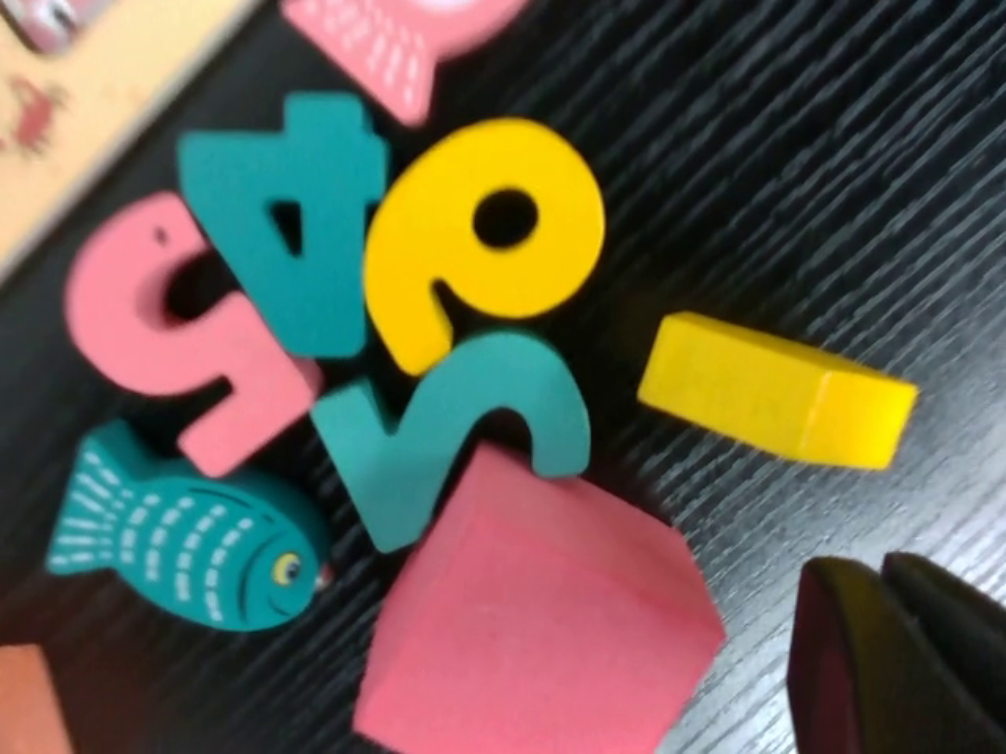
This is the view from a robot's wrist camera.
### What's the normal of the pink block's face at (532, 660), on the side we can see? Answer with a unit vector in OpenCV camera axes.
[-0.02, 0.16, -0.99]

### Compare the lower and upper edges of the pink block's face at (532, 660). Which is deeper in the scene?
The lower edge

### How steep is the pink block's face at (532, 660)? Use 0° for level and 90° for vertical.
2°

